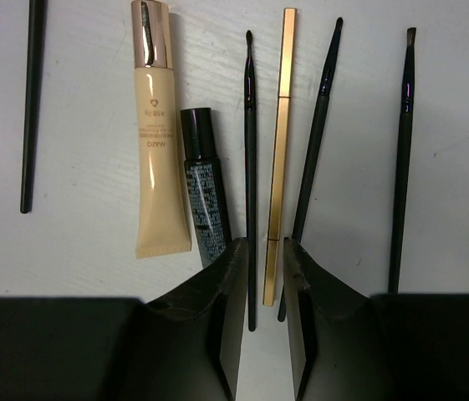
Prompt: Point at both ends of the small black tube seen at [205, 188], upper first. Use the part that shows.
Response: [194, 108] and [217, 265]

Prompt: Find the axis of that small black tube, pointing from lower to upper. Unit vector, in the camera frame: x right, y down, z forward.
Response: (-0.12, -0.98, -0.18)

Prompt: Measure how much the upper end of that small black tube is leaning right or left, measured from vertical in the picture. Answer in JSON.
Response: {"direction": "left", "degrees": 8}

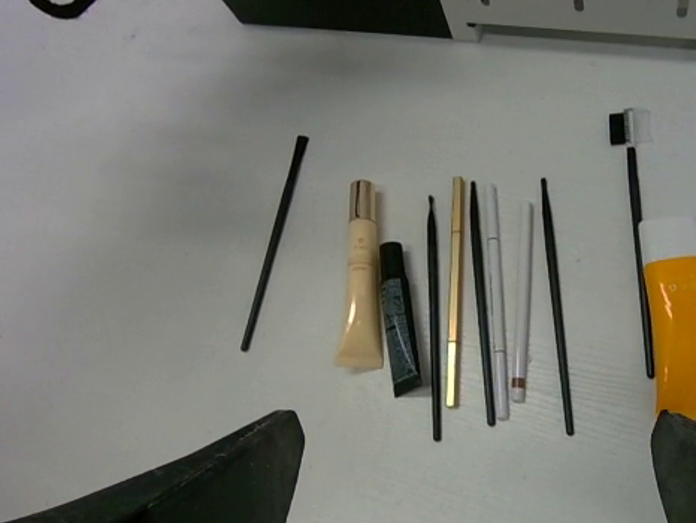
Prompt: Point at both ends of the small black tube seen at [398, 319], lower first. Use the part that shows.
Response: [408, 395] and [387, 242]

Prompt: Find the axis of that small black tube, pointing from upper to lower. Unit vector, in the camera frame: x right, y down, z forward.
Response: (0.09, 0.90, -0.43)

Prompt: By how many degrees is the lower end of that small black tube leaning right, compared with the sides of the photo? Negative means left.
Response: 8

